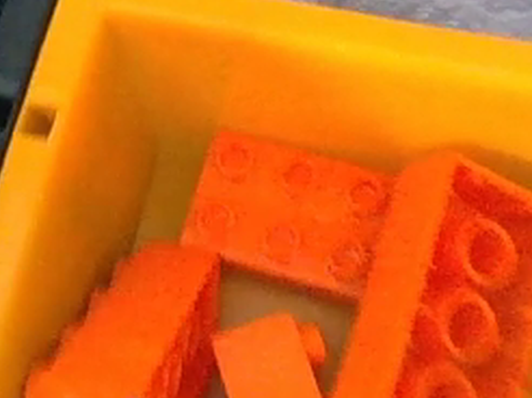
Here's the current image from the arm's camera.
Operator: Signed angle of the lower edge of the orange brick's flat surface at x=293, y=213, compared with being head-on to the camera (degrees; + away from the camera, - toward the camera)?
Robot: -11
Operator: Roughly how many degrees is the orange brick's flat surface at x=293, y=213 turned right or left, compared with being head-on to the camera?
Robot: Left by 2°.
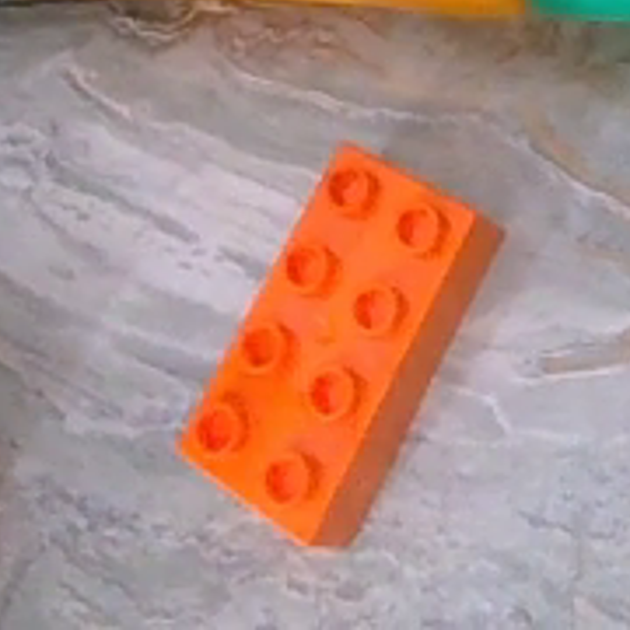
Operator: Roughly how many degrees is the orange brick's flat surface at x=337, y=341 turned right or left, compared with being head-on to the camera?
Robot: Left by 19°.
